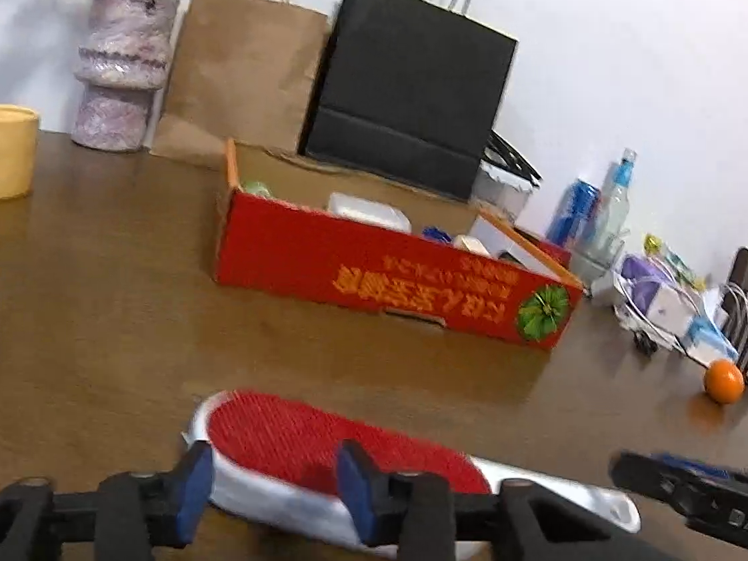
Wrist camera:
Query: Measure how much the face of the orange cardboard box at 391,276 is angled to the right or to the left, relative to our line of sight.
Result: 19° right
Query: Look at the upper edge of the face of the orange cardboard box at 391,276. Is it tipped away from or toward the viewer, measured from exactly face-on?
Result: Toward
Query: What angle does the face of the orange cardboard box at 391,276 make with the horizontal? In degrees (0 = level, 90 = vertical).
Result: 88°
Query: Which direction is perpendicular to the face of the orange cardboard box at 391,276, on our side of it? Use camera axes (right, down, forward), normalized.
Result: x=0.26, y=0.46, z=-0.85
